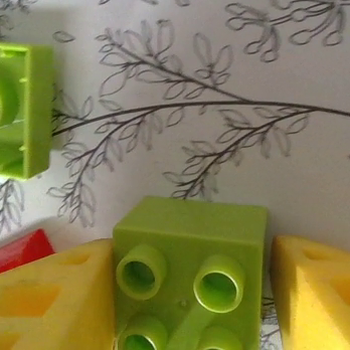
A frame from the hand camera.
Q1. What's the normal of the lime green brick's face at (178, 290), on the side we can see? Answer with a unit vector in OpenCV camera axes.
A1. [-0.24, 0.31, -0.92]

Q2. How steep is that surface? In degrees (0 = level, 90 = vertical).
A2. 2°.

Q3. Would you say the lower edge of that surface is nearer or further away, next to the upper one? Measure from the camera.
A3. Further away.

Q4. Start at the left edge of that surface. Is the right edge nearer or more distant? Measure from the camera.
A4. Nearer.

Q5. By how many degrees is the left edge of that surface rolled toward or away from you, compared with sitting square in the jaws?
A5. Away from me by 12°.

